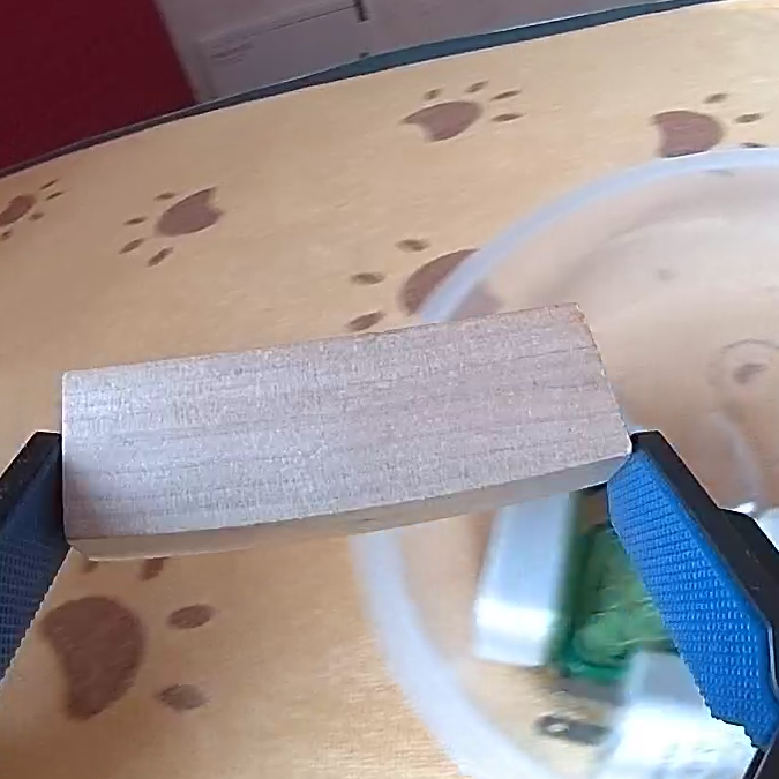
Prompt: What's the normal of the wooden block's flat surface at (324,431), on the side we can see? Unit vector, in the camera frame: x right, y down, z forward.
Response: (0.06, -0.38, -0.92)

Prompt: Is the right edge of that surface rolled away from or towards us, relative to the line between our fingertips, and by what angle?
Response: 0 degrees.

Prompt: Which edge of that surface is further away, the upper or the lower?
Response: Upper.

